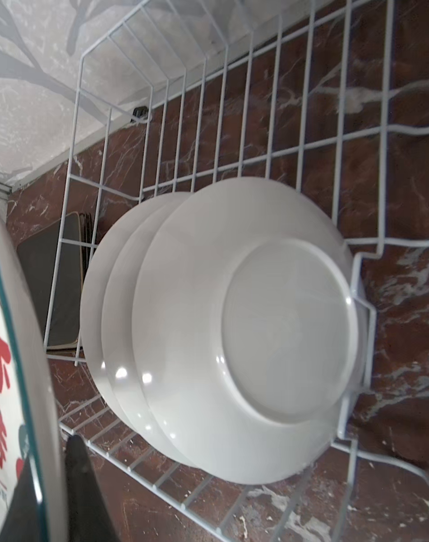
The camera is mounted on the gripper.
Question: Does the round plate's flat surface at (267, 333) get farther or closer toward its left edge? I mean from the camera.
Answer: Closer

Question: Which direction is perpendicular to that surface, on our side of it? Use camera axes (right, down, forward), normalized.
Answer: (0.67, -0.09, -0.74)

